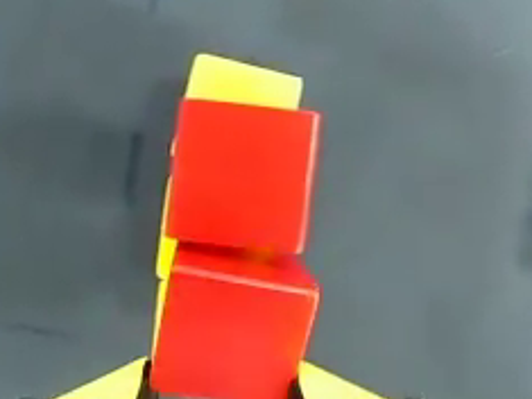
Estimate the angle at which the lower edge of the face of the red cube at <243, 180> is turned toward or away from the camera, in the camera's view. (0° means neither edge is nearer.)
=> Away from the camera by 1°
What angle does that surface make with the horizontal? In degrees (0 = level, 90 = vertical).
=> 3°
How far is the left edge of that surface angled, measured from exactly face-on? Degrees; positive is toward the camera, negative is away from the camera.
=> 0
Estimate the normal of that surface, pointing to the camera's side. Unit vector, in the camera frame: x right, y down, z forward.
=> [0.05, 0.06, -1.00]
